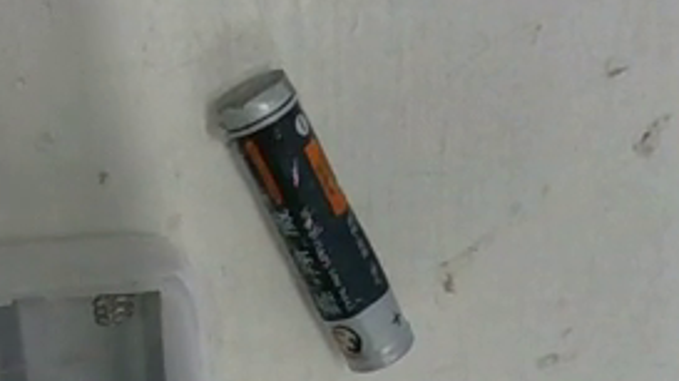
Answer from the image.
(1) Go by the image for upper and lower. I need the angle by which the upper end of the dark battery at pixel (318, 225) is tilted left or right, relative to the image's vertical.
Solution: left by 27°
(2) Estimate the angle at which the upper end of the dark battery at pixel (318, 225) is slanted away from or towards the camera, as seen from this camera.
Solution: towards the camera by 20°
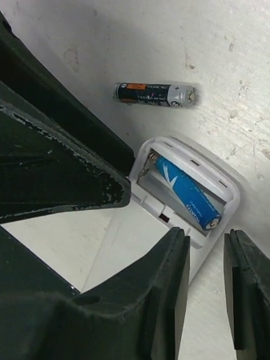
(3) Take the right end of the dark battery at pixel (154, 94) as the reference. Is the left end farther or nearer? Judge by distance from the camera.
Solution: farther
